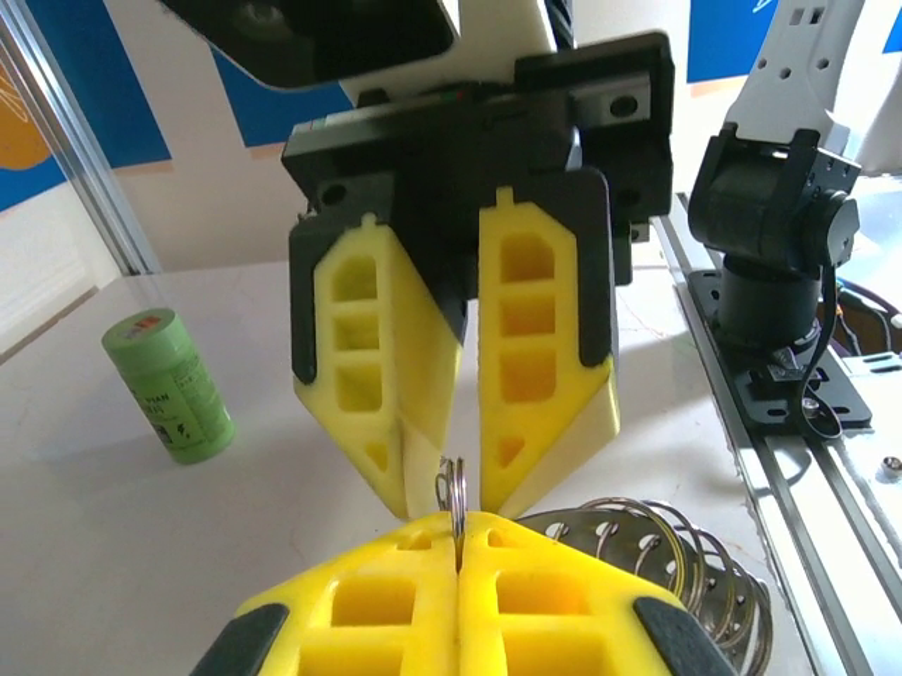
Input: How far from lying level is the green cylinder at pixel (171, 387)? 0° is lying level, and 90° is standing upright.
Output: 87 deg
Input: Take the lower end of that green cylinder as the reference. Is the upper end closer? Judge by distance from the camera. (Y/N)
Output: Y
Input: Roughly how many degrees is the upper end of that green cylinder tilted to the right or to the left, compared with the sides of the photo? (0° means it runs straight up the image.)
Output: 33 deg left
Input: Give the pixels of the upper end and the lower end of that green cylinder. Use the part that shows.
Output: (127, 317) and (214, 454)
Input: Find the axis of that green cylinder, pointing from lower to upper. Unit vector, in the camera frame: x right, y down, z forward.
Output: (-0.22, -0.81, -0.54)
